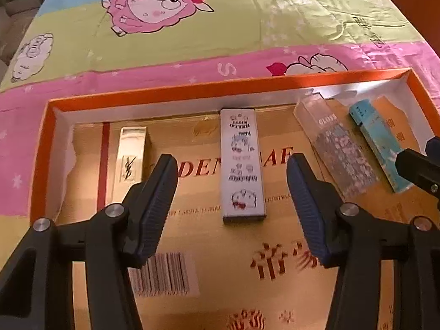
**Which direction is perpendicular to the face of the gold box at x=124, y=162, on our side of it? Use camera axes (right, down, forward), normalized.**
x=0.04, y=-0.45, z=-0.89

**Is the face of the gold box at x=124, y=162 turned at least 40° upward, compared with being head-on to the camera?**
Nope

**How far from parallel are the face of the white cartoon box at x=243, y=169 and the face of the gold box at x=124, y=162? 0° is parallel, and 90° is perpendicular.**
2°

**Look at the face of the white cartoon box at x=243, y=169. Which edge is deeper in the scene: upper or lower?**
Upper

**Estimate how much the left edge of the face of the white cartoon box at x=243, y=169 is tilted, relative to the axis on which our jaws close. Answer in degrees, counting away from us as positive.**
-4

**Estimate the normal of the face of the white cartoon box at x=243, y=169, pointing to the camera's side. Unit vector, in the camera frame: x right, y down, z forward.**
x=0.04, y=-0.42, z=-0.91

